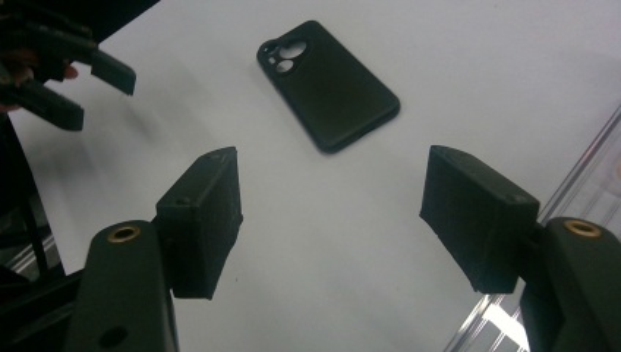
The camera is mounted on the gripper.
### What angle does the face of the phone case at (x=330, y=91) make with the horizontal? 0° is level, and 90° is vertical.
1°

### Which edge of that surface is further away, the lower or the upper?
upper

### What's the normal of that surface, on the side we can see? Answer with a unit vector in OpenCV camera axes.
x=-0.26, y=-0.49, z=-0.83

